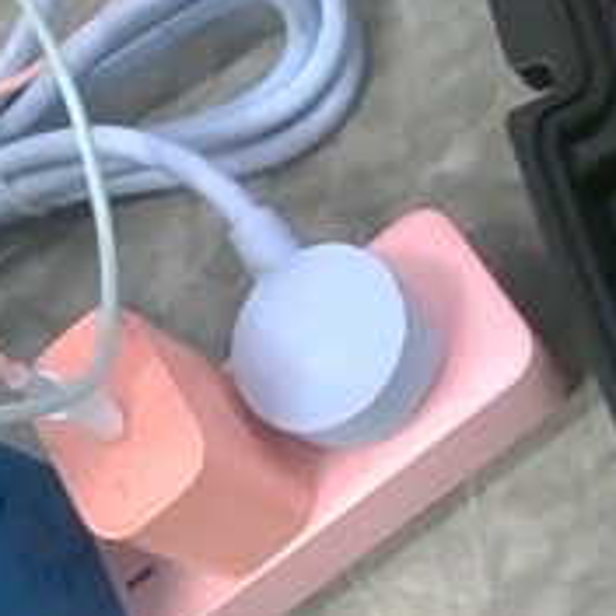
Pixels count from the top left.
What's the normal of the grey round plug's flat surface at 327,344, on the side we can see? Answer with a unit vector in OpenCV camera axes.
[-0.42, -0.28, -0.86]

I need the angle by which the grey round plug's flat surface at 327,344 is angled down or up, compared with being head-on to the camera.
16 degrees up

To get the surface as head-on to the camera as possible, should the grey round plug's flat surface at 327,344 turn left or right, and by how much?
turn it 25 degrees right

